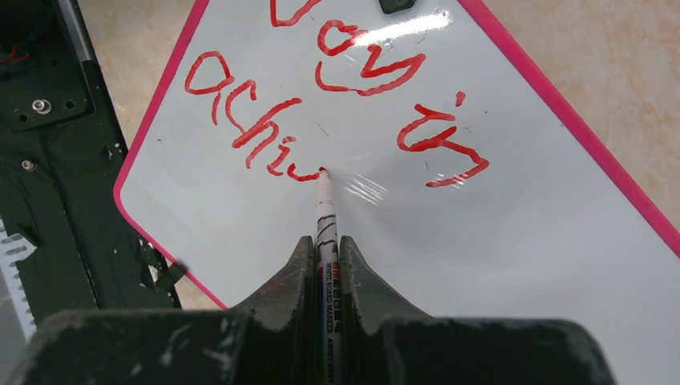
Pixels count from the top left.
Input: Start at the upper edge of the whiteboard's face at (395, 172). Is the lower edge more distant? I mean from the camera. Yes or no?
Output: yes
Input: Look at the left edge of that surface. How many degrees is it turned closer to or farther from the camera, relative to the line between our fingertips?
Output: farther by 22°
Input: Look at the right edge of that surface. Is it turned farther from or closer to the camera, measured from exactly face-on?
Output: closer
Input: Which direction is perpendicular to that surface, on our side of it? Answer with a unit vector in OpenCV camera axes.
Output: x=-0.36, y=0.47, z=-0.81
